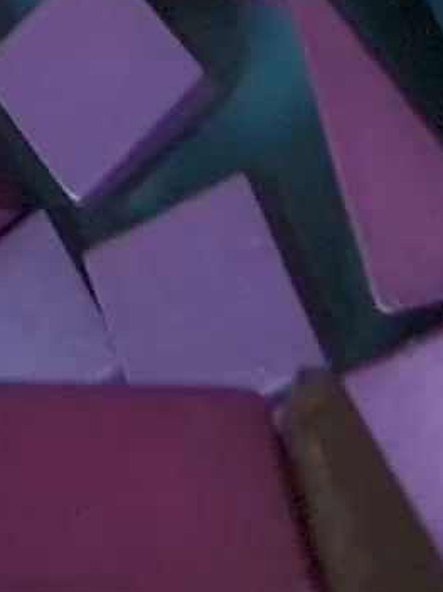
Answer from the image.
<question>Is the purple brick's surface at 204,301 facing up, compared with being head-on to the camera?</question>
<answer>nope</answer>
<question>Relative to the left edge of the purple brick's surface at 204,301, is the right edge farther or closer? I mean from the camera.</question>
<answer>closer</answer>
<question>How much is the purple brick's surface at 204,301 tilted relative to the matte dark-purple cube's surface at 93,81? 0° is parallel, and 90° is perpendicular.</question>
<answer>5 deg</answer>
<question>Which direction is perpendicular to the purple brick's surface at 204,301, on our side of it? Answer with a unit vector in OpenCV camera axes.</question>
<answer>(-0.22, 0.15, -0.96)</answer>
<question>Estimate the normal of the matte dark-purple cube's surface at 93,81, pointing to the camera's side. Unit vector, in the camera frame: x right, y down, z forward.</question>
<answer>(-0.19, 0.06, -0.98)</answer>
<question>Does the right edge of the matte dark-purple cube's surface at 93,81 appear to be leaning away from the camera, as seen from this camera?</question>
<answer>nope</answer>
